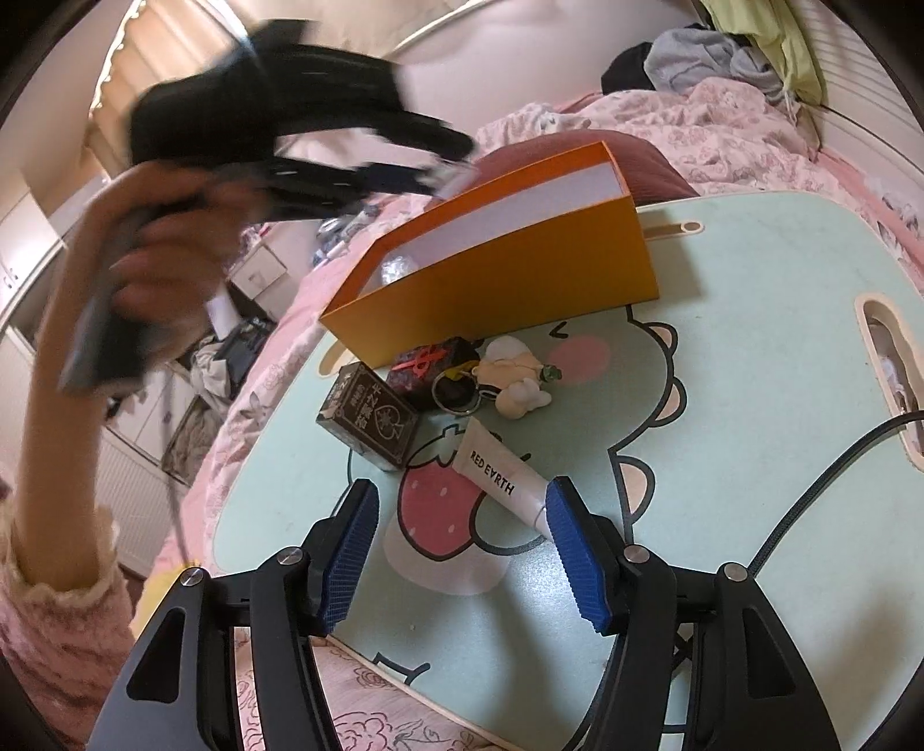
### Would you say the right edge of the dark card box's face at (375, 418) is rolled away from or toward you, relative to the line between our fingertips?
Away.

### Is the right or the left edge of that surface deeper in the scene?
Right.

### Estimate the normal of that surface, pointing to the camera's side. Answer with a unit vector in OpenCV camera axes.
x=0.75, y=-0.19, z=-0.63

